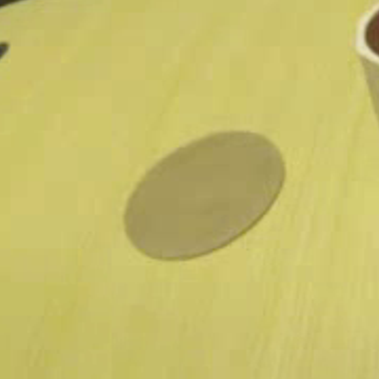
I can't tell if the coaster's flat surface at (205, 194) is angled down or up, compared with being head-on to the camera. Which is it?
Up

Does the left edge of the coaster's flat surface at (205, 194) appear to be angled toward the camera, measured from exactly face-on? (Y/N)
N

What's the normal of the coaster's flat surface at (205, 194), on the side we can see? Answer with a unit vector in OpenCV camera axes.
x=-0.42, y=-0.68, z=-0.60

